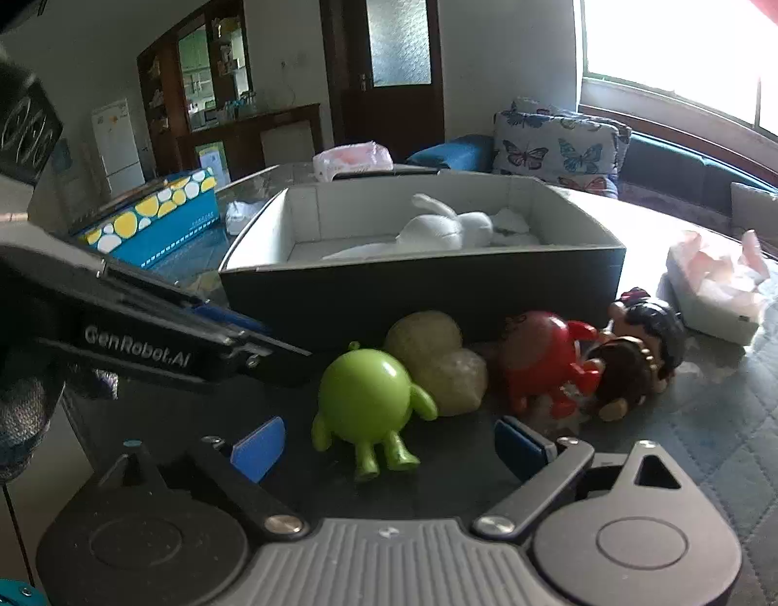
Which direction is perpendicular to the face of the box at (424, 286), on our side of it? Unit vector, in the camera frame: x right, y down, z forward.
[0.04, 0.57, -0.82]
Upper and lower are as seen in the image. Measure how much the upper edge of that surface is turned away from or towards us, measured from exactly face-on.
32° towards
